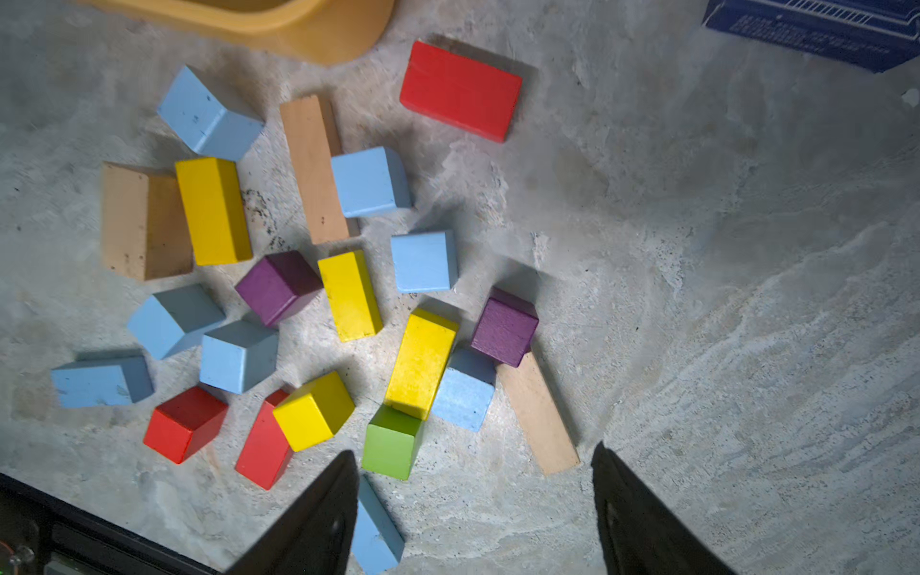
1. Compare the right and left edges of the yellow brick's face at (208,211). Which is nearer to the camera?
right
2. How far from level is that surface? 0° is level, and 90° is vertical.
1°
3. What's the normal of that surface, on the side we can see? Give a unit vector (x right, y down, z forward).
(-0.11, 0.20, -0.97)
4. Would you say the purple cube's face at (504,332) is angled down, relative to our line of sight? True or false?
true
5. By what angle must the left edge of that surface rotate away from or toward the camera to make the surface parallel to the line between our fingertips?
turn it 7° toward the camera
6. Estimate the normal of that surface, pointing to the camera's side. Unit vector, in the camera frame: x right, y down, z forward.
(-0.15, 0.22, -0.97)
